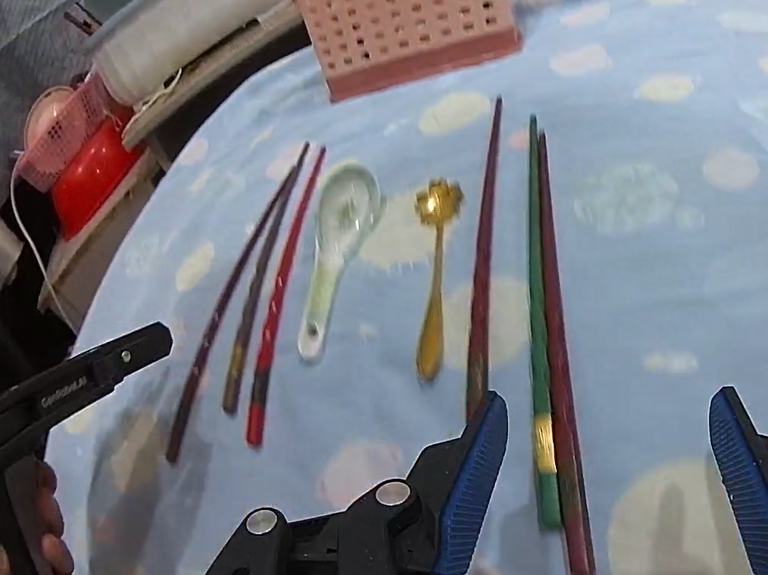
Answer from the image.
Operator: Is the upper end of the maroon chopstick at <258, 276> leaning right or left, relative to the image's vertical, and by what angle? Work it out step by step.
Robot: Ends: upper <308, 142>; lower <229, 414>
Result: 16° right.
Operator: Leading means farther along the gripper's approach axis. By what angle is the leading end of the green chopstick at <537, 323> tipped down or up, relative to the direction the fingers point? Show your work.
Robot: Ends: upper <533, 116>; lower <550, 529>
Axis, lower to upper (right, down, forward): (0.18, -0.77, 0.61)
Fingers: (0.44, -0.26, 0.86)
Result: 36° up.
